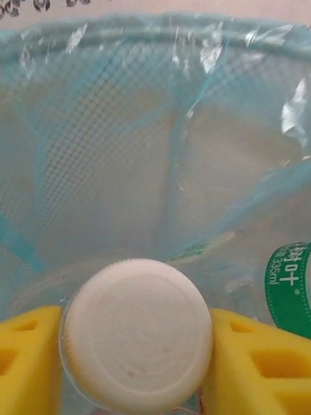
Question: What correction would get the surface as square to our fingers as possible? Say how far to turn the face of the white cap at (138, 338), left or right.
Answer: Turn it 7 degrees left

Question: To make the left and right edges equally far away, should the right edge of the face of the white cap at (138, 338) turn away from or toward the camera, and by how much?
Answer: Turn it 6 degrees toward the camera

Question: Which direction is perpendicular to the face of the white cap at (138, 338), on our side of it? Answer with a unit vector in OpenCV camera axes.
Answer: (0.15, -0.28, -0.95)

